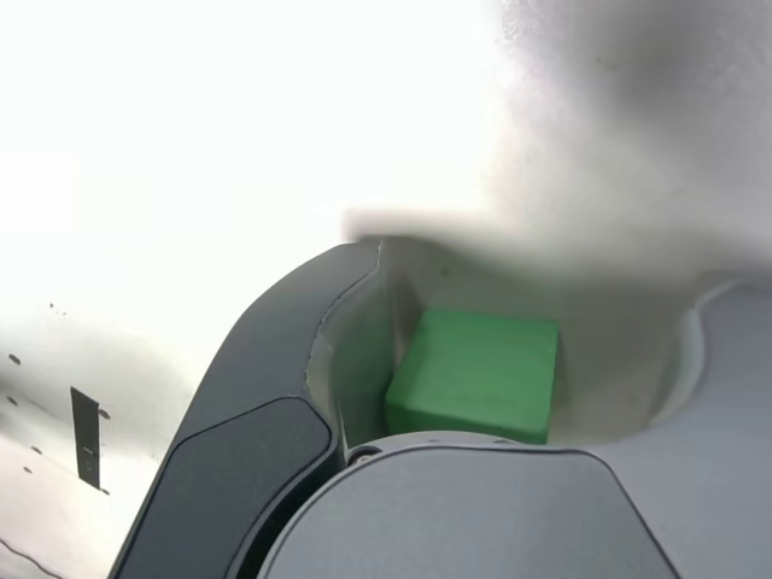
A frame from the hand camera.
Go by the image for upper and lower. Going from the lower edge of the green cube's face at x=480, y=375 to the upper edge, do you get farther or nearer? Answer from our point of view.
farther

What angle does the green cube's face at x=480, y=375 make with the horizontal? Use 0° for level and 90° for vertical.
87 deg

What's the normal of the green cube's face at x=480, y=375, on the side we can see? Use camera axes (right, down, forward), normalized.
(-0.12, -0.78, -0.61)

